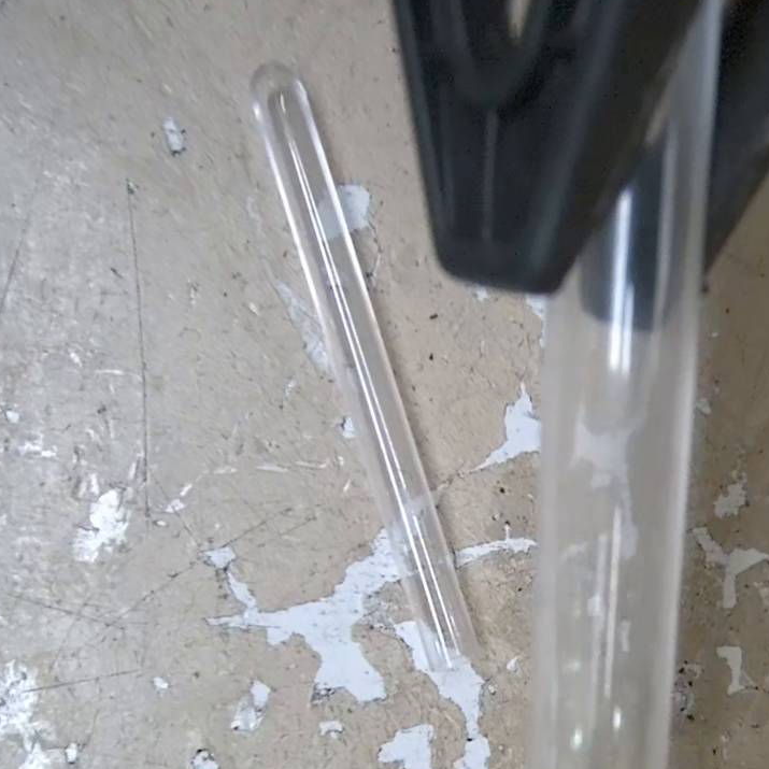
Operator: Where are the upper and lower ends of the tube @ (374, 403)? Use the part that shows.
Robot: (267, 64) and (457, 666)
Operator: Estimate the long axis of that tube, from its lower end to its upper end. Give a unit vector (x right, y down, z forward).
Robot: (-0.29, -0.94, 0.17)
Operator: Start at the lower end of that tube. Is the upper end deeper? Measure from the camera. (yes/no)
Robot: yes
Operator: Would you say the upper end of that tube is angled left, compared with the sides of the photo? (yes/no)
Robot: yes
